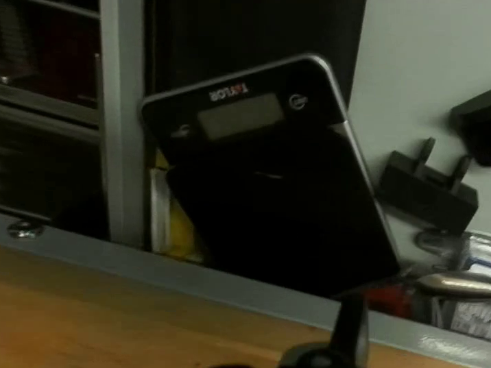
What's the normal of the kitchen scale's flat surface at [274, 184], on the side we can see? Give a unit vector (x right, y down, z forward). (-0.33, 0.42, -0.85)
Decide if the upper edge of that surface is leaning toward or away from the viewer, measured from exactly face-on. Toward
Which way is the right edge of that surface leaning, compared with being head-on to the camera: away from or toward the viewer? Toward
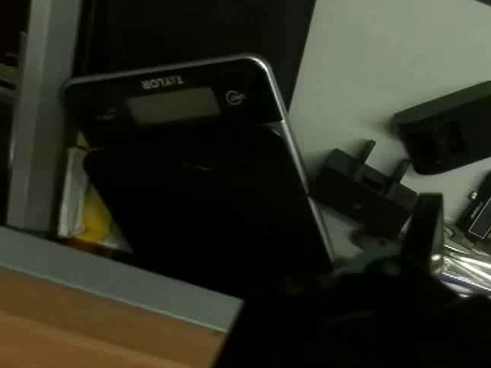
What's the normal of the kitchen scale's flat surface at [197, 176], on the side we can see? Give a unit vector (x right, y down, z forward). (-0.34, 0.47, -0.82)
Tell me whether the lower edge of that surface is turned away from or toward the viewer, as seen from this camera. Away
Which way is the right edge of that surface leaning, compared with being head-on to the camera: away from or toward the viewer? Toward
